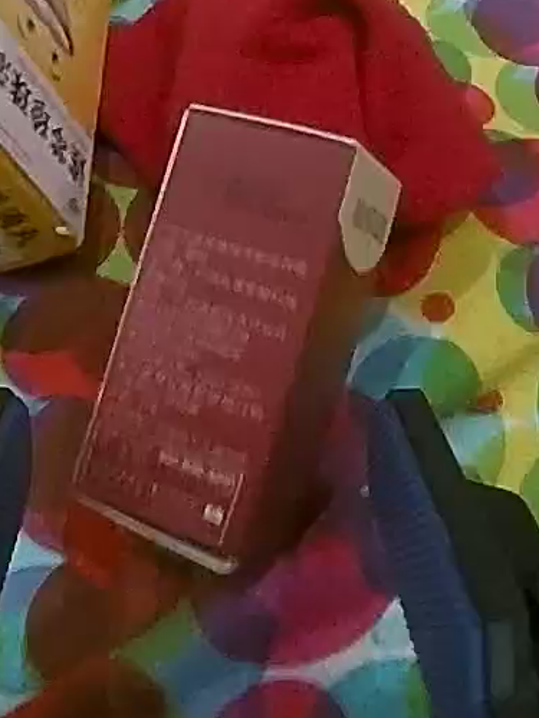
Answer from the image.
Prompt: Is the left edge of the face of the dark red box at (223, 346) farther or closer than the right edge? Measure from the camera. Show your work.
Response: Normal (right, down, forward): [-0.26, -0.02, -0.96]
Result: Farther.

